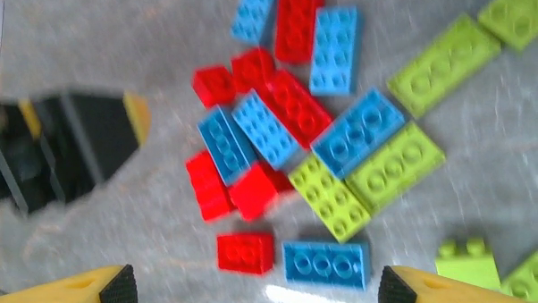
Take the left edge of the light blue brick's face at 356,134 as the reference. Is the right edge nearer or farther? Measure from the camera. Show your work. Normal (right, down, forward): (-0.45, 0.05, -0.89)
Result: nearer
